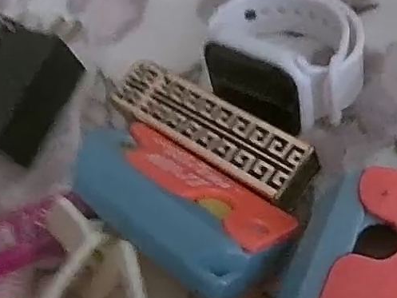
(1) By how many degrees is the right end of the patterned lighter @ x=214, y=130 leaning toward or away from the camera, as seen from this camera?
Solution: 36 deg toward the camera
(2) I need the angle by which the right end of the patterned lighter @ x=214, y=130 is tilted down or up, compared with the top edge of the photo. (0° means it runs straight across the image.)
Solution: 31 deg down
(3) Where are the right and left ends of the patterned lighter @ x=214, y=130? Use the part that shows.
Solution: x=307, y=186 and x=121, y=75
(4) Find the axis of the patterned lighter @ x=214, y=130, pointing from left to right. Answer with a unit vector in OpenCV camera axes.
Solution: [0.70, 0.44, -0.56]
